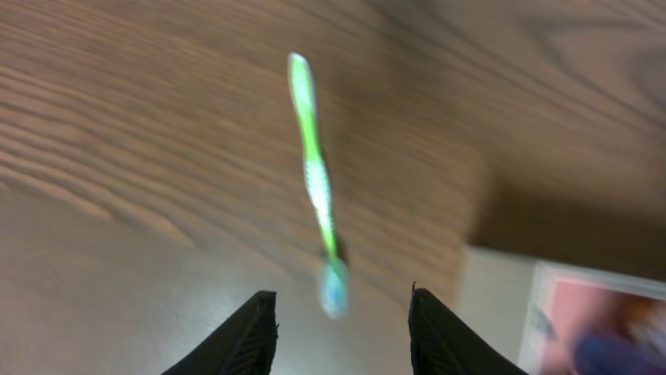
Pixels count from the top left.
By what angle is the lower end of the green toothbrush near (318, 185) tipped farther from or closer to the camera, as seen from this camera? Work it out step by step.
Ends: lower (342, 316); upper (295, 52)
Axis, upper to lower (right, down, forward): (0.18, 0.98, -0.02)
Result: Closer by 2°.
